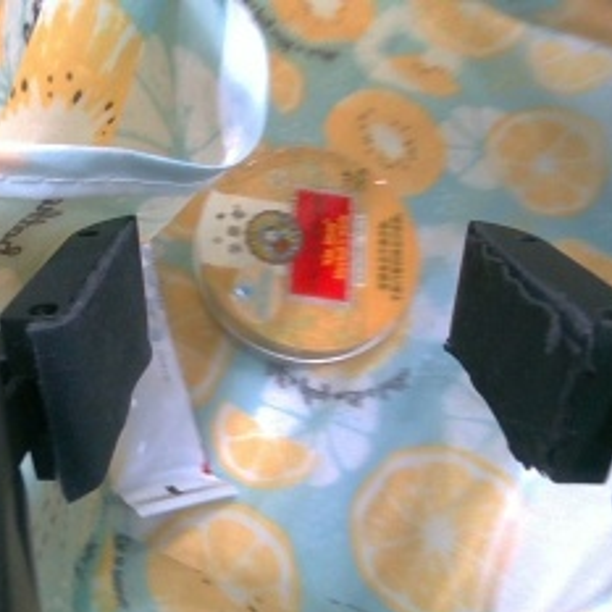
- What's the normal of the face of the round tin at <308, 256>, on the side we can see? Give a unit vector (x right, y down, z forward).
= (0.22, -0.34, -0.91)
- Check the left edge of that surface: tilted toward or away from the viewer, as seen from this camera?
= Toward the viewer
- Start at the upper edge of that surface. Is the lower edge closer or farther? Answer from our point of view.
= Closer
